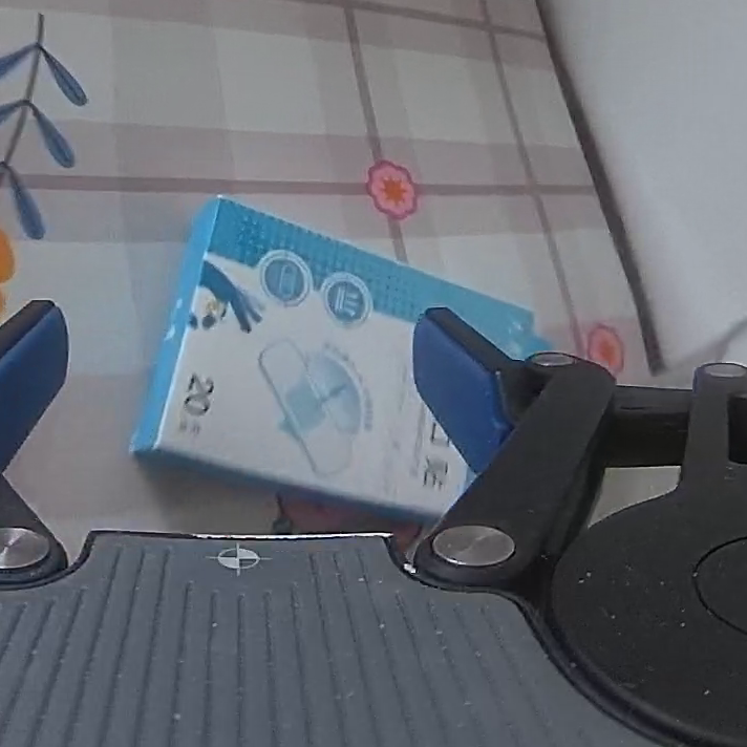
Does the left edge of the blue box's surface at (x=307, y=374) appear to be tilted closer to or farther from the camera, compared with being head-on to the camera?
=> Closer.
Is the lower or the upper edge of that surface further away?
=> Upper.
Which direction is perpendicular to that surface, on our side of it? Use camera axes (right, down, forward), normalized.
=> (0.51, -0.16, -0.85)
